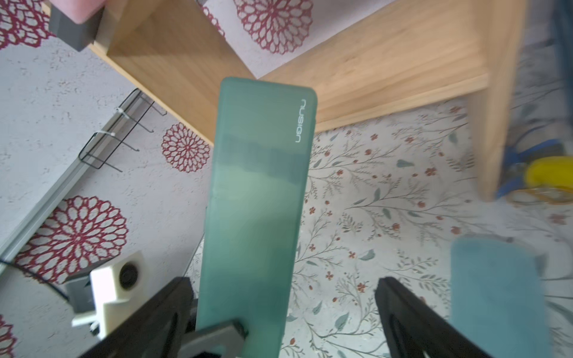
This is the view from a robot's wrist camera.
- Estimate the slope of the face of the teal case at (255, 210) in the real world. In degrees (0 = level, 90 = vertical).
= 55°.
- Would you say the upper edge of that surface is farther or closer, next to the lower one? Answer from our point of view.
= Closer.
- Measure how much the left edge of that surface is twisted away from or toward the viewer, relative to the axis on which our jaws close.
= 2° away from the viewer.
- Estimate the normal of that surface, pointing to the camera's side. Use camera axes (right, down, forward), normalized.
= [-0.04, 0.14, -0.99]
